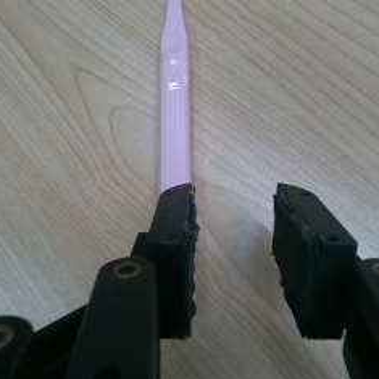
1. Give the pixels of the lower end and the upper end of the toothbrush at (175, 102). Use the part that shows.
(177, 192) and (172, 0)
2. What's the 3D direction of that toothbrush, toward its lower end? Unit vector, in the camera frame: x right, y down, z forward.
x=0.04, y=0.96, z=-0.29
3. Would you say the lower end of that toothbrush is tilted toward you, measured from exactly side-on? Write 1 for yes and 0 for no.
1
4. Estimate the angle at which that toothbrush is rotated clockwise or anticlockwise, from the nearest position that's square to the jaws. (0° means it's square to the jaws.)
anticlockwise by 4 degrees
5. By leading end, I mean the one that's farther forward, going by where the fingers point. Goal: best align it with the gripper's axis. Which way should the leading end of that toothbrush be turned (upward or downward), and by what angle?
turn it downward by 56 degrees
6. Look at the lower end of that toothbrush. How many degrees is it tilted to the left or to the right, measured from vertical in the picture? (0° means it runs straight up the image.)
to the right by 2 degrees
